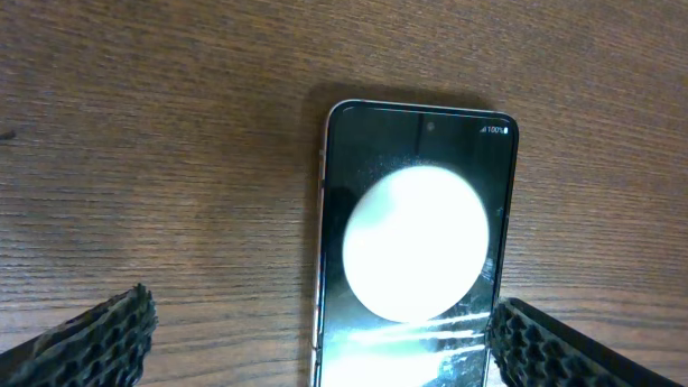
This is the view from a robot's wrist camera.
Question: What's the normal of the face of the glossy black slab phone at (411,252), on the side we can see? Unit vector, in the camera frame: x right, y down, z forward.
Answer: x=0.27, y=0.16, z=-0.95

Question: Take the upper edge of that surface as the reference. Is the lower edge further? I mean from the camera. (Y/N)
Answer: Y

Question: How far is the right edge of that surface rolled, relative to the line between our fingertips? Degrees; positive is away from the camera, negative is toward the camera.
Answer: 13

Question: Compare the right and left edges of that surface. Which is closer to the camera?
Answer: Left.

